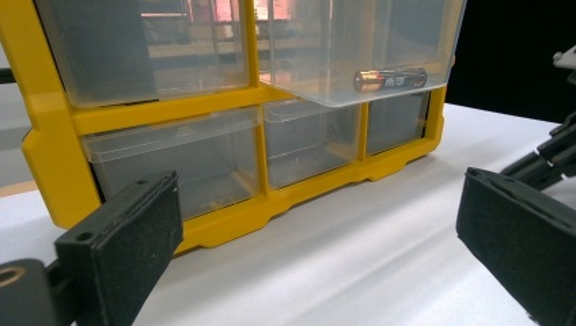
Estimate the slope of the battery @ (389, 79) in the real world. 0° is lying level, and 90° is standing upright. 3°
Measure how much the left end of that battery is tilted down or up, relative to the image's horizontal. down by 5°
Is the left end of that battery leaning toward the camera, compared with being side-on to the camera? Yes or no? yes
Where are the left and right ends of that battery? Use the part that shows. (353, 82) and (427, 76)
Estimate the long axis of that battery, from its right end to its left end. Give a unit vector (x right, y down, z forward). [-0.88, 0.19, -0.44]
